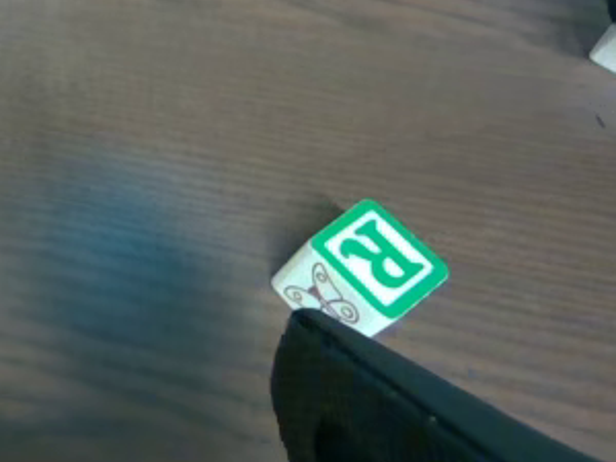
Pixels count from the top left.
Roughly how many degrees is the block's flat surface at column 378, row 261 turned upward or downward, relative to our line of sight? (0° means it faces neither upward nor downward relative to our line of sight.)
upward by 29°
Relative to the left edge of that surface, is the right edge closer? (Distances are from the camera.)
nope
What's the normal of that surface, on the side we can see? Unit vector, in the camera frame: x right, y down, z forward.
[0.38, -0.46, -0.80]
